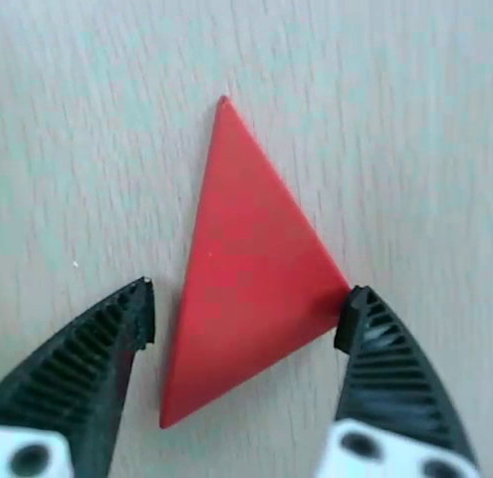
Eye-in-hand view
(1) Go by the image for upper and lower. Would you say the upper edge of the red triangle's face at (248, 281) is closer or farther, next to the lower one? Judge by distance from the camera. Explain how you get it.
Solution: Normal (right, down, forward): x=0.17, y=0.26, z=-0.95
Result: Closer
